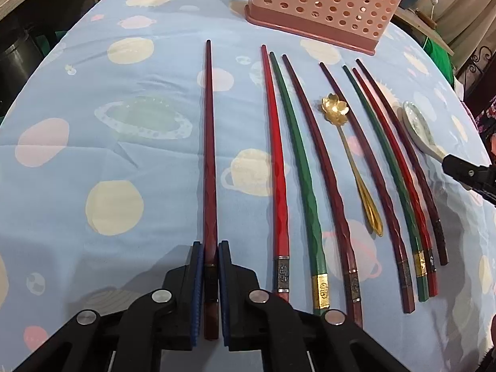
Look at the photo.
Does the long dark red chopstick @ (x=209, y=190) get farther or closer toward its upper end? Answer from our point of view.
farther
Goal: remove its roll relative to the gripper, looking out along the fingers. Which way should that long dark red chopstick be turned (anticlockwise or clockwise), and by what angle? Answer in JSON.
{"turn": "clockwise", "degrees": 1}
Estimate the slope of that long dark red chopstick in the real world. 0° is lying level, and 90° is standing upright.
1°
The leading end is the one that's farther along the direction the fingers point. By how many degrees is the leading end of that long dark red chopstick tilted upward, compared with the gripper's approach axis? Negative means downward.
48
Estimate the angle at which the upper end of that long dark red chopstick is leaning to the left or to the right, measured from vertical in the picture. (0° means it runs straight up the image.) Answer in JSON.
{"direction": "left", "degrees": 1}
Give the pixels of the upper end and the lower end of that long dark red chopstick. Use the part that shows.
(x=208, y=39) and (x=211, y=339)
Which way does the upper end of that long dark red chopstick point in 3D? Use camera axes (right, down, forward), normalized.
x=-0.08, y=-0.90, z=0.44
